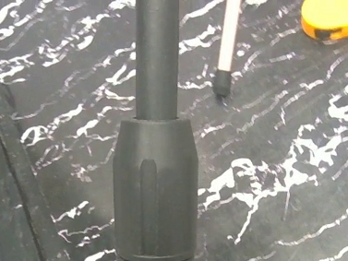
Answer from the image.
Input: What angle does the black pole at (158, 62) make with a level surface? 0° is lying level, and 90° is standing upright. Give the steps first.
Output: Ends: lower (157, 119); upper (158, 0)
Axis, upper to lower (right, down, forward): (-0.01, 1.00, -0.04)
Up: (-0.25, -0.56, -0.79)
Result: 32 degrees.
